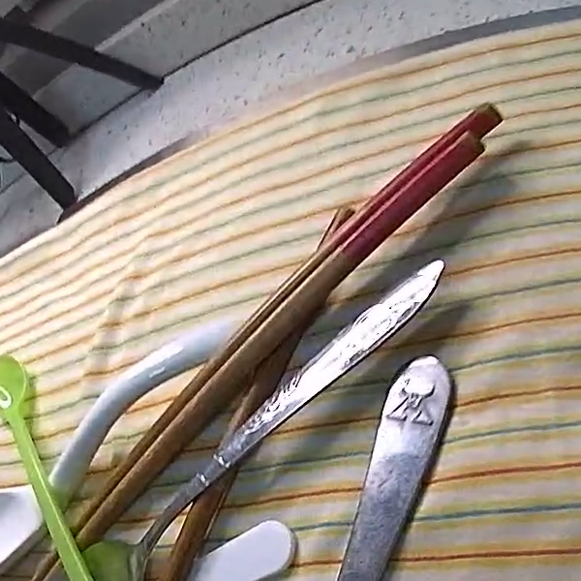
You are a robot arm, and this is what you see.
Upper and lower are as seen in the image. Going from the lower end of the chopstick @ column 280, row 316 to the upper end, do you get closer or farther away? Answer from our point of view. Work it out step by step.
Ends: upper column 499, row 114; lower column 81, row 544
Axis, lower to upper (right, down, forward): x=0.68, y=-0.72, z=-0.12
Result: closer

